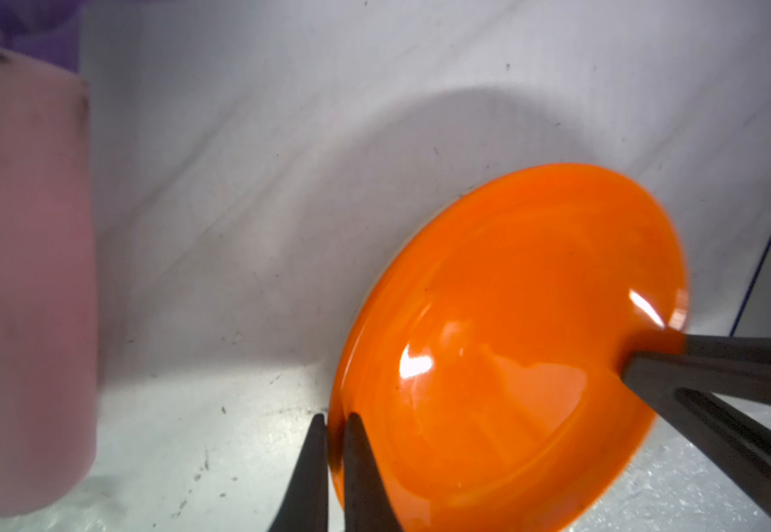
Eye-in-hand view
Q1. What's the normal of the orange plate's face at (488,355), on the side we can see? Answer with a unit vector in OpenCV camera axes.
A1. [0.35, 0.23, -0.91]

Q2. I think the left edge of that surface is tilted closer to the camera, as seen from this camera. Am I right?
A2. Yes.

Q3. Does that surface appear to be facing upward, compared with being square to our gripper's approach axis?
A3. Yes.

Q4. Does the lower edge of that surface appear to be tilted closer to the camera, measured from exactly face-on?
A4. No.

